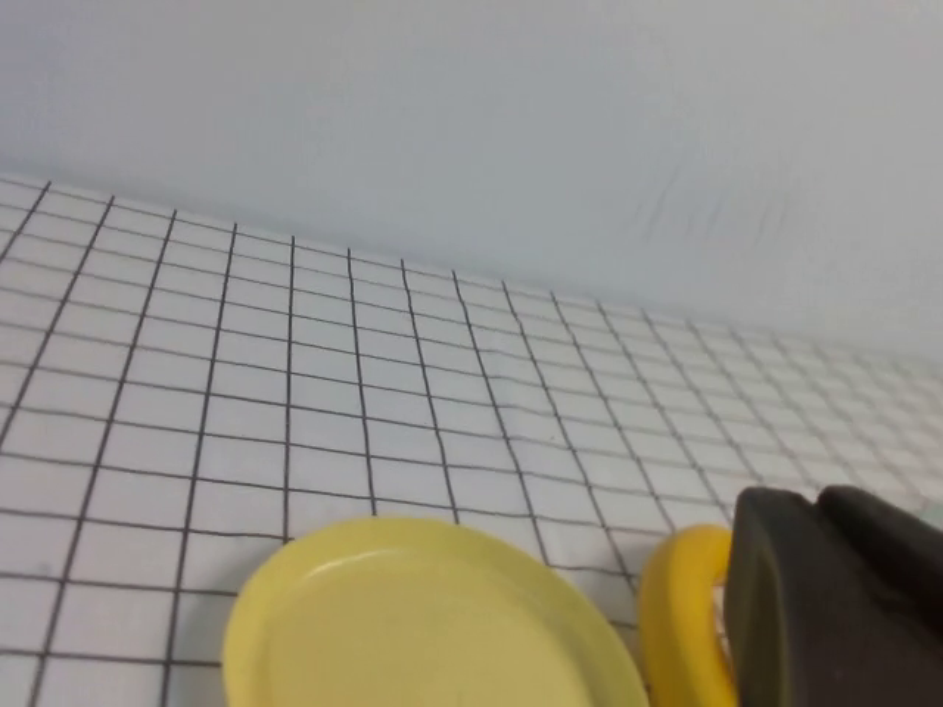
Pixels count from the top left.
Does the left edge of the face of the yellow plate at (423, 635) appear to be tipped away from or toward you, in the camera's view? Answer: Toward.
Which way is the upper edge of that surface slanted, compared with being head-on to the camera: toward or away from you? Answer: Away.
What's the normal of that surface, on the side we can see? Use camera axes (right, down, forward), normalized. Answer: (0.27, -0.84, -0.47)
